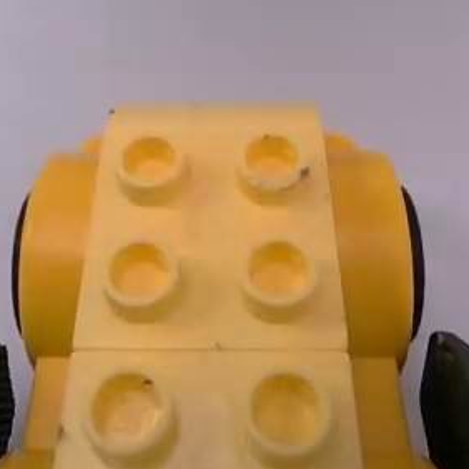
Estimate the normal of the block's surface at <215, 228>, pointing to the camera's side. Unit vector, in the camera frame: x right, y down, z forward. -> [0.01, -0.45, -0.89]
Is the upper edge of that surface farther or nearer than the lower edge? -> Farther.
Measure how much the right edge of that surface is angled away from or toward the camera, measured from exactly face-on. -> 1 deg toward.
